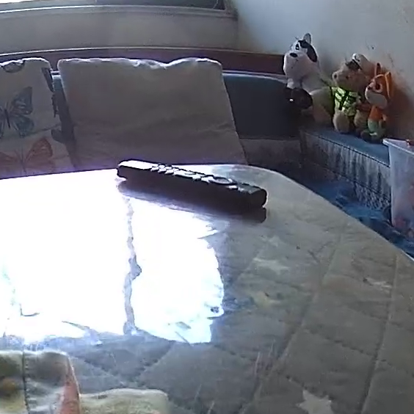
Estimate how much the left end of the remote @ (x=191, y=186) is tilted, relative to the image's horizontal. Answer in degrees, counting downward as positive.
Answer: -14
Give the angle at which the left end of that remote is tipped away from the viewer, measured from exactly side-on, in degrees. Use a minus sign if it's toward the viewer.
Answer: 31
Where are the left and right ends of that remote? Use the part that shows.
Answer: (x=116, y=169) and (x=265, y=207)
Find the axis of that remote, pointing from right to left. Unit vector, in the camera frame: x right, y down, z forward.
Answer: (-0.85, -0.20, 0.48)
